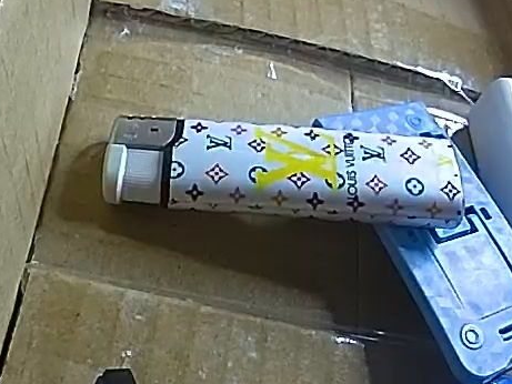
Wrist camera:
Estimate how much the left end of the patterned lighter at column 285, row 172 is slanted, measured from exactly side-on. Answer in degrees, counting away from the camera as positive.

-7

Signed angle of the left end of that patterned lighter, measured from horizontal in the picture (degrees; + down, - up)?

-5

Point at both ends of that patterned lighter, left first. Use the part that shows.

column 102, row 159 and column 465, row 188

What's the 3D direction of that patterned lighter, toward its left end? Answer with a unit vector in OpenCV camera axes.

[-0.99, -0.07, -0.07]

